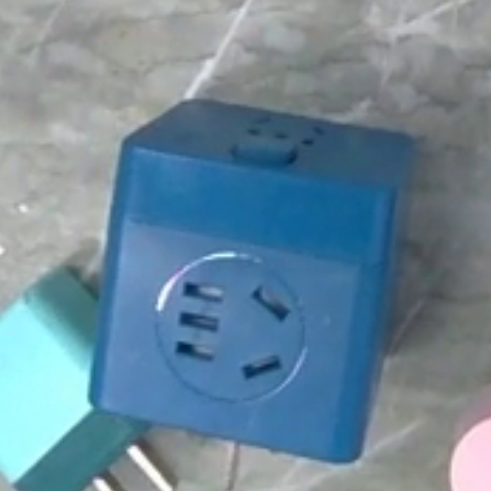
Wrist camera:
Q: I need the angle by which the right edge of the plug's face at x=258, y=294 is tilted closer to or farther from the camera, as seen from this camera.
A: closer to the camera by 12°
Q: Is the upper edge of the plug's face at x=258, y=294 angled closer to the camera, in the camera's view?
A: yep
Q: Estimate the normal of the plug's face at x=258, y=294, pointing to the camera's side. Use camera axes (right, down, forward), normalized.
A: x=-0.20, y=0.27, z=-0.94
